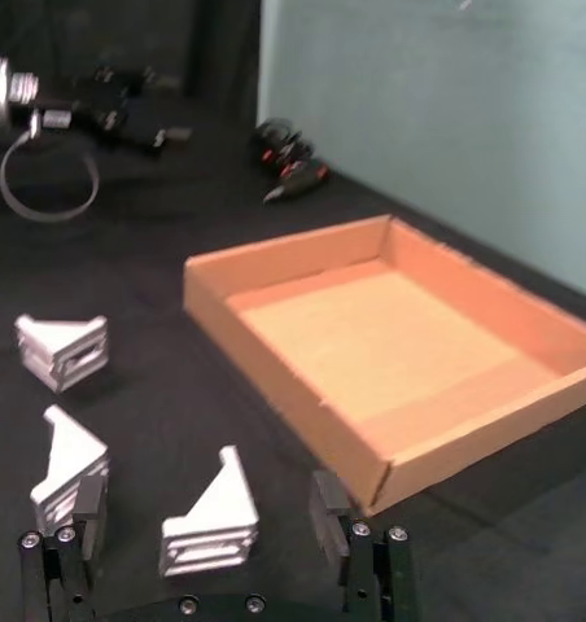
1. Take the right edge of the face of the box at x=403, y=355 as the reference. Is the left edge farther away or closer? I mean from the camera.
closer
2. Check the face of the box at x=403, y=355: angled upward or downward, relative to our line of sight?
upward
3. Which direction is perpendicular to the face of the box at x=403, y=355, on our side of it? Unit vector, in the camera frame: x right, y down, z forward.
[0.19, -0.81, -0.56]
